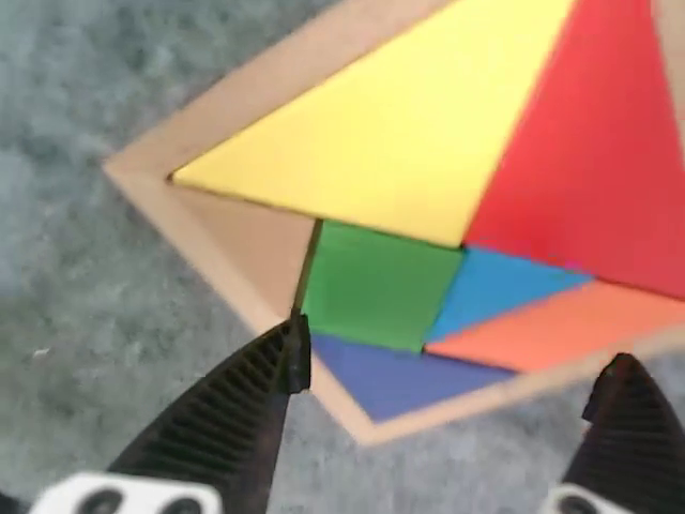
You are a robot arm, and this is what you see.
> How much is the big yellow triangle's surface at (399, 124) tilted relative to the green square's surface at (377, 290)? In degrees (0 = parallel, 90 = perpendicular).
2°
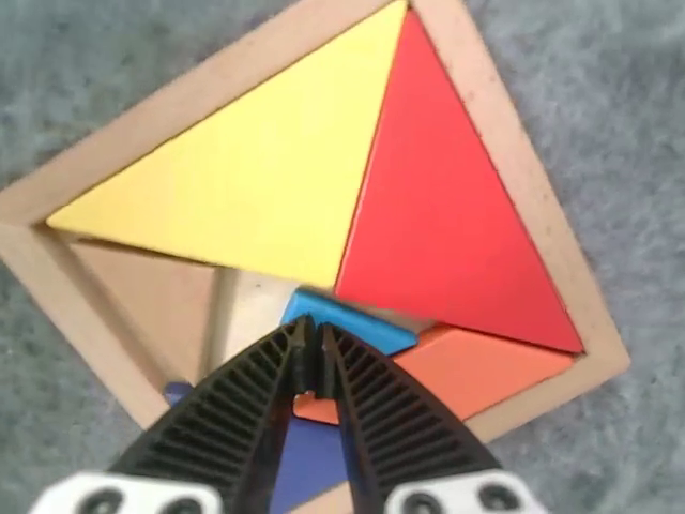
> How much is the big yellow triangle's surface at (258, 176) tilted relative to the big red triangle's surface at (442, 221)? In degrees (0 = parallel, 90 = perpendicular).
0°
